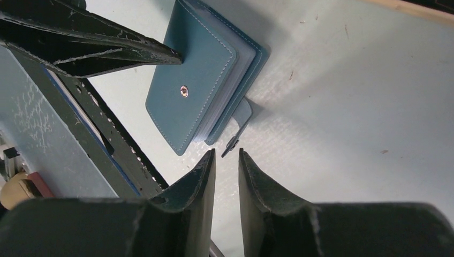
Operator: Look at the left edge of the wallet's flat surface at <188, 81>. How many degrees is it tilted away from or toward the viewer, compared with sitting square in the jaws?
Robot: Away by 39 degrees
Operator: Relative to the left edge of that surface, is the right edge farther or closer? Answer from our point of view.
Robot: Closer
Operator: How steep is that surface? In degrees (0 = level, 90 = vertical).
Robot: 11 degrees
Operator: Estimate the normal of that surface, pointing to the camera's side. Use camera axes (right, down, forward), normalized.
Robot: [-0.64, 0.20, -0.75]
